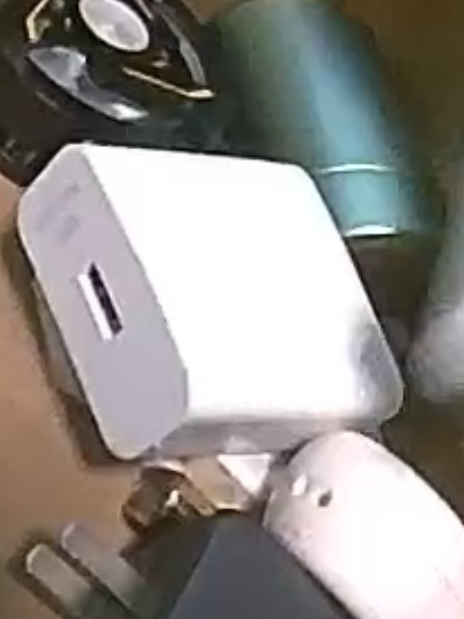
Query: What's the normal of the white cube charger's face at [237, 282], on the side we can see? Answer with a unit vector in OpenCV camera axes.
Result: [0.57, -0.45, -0.69]
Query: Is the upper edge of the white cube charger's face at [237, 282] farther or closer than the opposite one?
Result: Farther
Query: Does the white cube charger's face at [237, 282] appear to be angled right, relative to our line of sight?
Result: Yes
